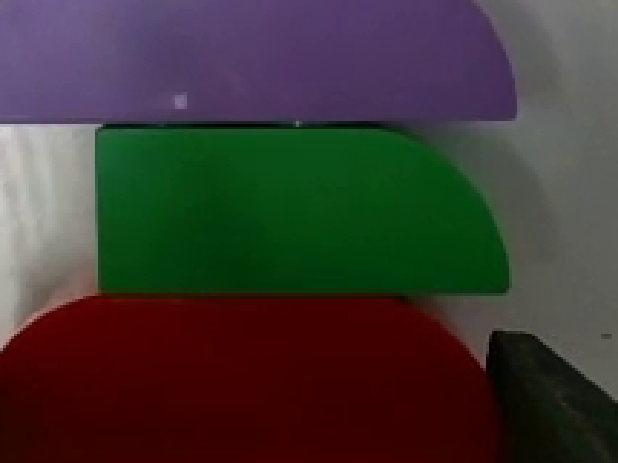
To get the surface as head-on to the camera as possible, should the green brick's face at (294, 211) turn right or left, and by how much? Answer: Turn it left by 1°
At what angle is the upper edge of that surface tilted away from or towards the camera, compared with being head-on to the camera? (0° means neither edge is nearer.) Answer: Towards the camera by 11°
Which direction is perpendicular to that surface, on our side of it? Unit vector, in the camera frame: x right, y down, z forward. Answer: x=0.03, y=0.21, z=-0.98
